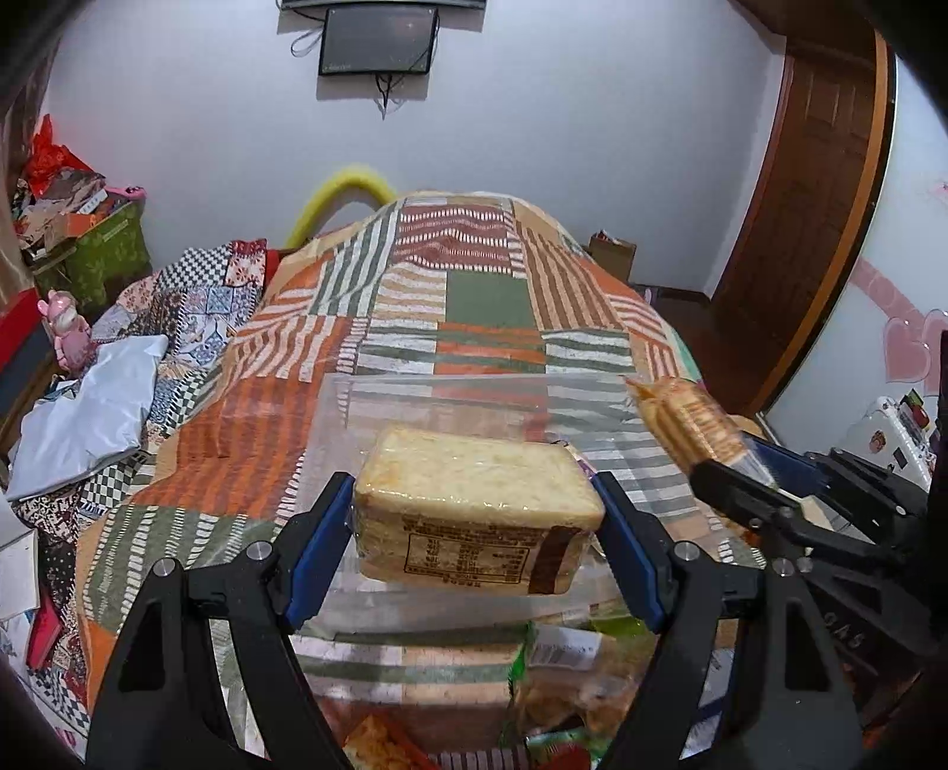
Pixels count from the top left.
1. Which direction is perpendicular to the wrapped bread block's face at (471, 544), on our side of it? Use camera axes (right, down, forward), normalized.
x=-0.01, y=0.32, z=-0.95
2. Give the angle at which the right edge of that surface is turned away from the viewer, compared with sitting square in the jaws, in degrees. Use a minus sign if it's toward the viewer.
-1
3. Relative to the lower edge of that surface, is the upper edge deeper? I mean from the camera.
no
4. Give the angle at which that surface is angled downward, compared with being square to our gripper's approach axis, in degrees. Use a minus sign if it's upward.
3
